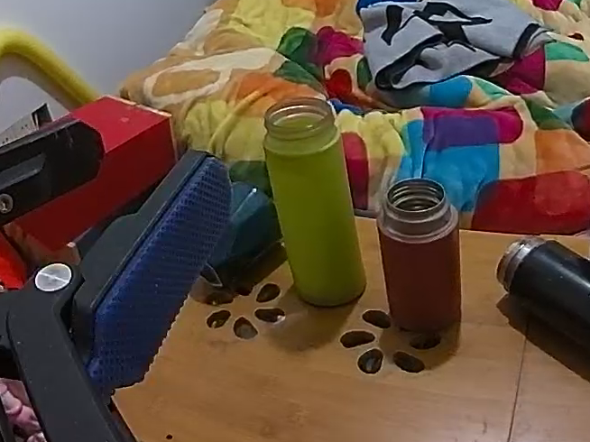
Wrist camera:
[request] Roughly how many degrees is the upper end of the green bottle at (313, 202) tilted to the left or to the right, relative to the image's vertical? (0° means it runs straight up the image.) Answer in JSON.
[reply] {"direction": "left", "degrees": 12}
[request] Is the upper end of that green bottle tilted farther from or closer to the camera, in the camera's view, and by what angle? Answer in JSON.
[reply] {"direction": "closer", "degrees": 34}
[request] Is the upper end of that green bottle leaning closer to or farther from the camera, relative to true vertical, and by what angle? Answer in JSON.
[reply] {"direction": "farther", "degrees": 4}
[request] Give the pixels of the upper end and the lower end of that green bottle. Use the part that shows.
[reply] (293, 98) and (337, 305)
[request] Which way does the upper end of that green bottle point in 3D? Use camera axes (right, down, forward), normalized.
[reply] [-0.17, -0.81, -0.57]
